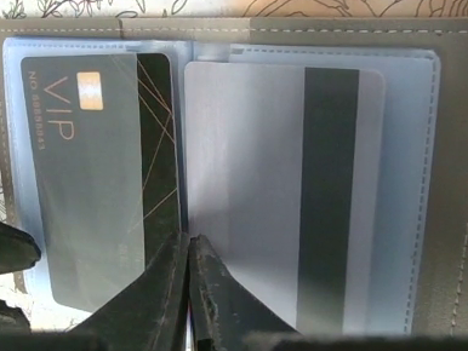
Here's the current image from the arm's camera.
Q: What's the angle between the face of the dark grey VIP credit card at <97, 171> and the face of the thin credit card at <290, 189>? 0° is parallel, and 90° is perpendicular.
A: 2 degrees
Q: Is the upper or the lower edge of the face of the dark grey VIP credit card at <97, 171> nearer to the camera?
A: upper
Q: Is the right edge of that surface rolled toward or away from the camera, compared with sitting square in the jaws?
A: toward
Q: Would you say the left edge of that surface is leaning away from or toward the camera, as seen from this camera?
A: away
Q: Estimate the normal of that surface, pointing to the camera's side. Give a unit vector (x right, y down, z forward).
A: x=-0.40, y=0.27, z=-0.88
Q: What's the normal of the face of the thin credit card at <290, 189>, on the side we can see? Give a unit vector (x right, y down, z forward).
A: x=-0.37, y=0.25, z=-0.89
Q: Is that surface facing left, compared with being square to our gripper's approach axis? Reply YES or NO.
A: YES
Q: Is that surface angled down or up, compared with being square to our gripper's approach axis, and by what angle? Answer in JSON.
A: {"direction": "up", "degrees": 33}
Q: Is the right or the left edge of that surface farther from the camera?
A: left
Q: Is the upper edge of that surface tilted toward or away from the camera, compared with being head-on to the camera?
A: toward
